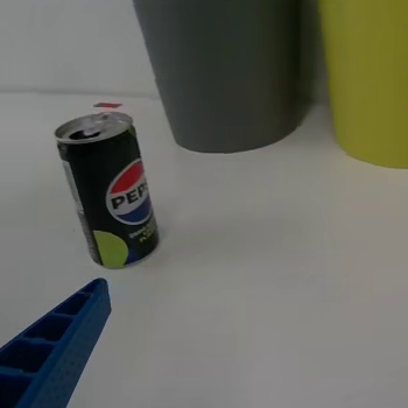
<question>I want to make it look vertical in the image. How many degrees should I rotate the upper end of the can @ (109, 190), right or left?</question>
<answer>turn it 16 deg right</answer>
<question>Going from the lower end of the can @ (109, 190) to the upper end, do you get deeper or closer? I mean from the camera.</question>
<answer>closer</answer>
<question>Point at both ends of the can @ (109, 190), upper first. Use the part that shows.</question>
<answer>(88, 115) and (130, 264)</answer>
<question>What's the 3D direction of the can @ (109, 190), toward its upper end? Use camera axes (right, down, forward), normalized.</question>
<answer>[-0.17, -0.87, -0.47]</answer>
